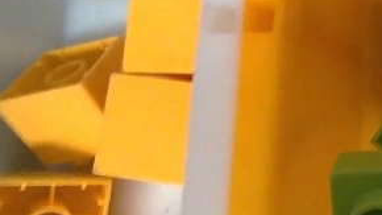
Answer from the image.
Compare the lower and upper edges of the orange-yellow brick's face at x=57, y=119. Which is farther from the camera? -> lower
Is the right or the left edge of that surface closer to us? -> right
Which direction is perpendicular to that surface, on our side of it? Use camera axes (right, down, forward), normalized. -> (-0.34, 0.51, -0.79)
